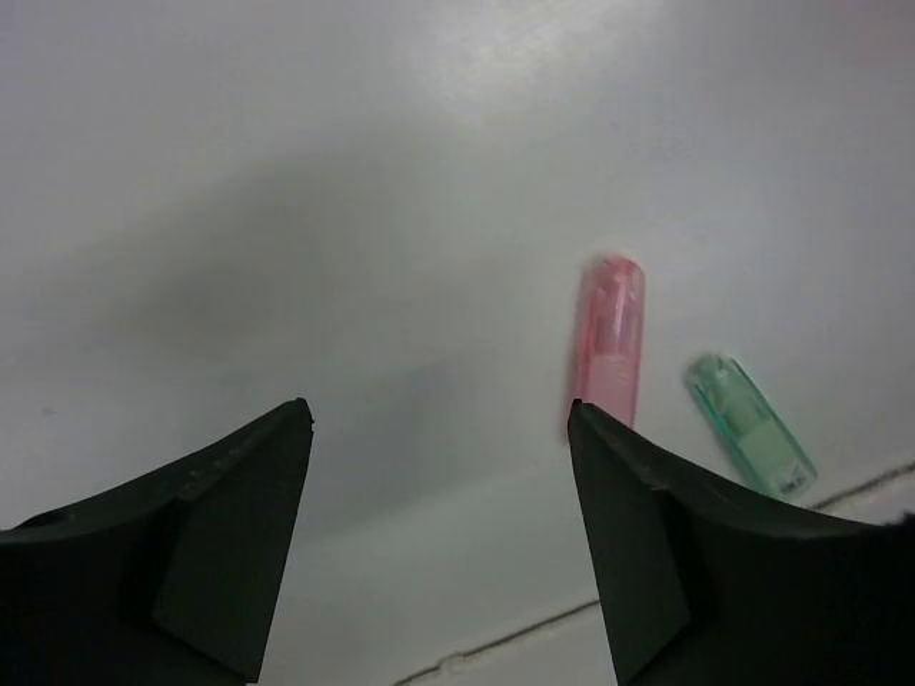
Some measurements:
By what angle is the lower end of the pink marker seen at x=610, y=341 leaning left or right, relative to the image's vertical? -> 3 degrees left
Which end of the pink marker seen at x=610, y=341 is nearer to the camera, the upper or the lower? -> The upper end
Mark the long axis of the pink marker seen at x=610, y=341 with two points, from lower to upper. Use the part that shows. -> x=606, y=425 and x=615, y=256
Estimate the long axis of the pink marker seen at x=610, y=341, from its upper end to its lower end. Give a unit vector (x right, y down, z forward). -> [0.03, 0.95, 0.31]
